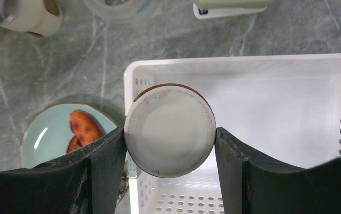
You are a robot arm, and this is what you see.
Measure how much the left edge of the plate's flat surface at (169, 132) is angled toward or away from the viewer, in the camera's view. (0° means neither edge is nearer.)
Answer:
Away by 2 degrees.
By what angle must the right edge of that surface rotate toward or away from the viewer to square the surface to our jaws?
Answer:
Turn it toward the viewer by 2 degrees.
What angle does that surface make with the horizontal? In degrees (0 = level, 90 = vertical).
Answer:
8 degrees.
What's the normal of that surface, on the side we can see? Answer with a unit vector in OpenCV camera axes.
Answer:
(-0.02, 0.07, -1.00)
